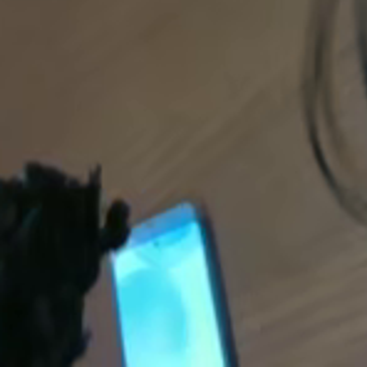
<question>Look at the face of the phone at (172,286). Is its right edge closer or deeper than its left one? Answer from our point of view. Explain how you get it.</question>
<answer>Normal (right, down, forward): x=-0.68, y=-0.05, z=-0.73
Result: closer</answer>
